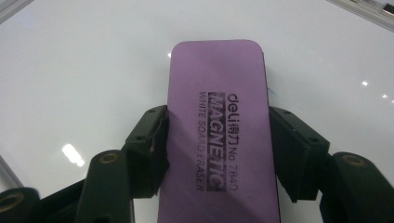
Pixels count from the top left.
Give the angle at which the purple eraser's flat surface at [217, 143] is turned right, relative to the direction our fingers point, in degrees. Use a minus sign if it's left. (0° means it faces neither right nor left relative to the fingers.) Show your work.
Normal (right, down, forward): x=-0.08, y=-0.26, z=-0.96
Fingers: x=-0.01, y=-0.31, z=0.95
Result: -6
